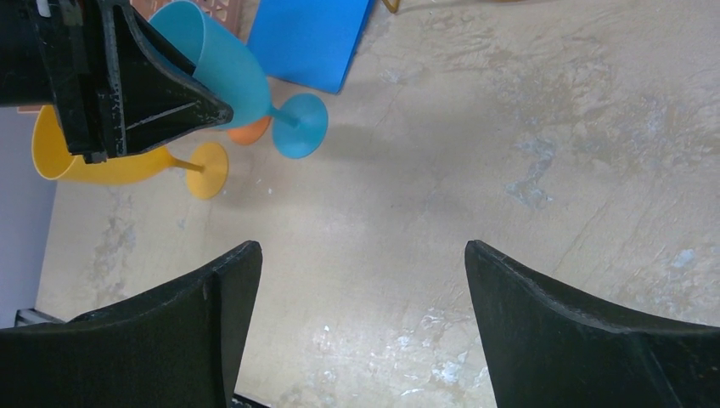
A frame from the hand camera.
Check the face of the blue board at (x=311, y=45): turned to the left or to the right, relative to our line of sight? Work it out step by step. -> Normal (right, down, forward): x=-0.48, y=-0.08, z=-0.88
Result: left
